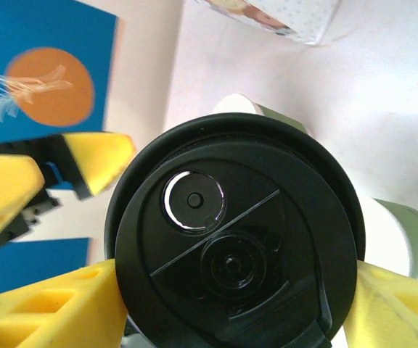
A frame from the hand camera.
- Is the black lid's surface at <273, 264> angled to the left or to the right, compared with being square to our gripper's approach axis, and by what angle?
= 6 degrees to the left
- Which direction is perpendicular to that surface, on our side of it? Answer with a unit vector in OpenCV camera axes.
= [-0.17, 0.01, -0.99]
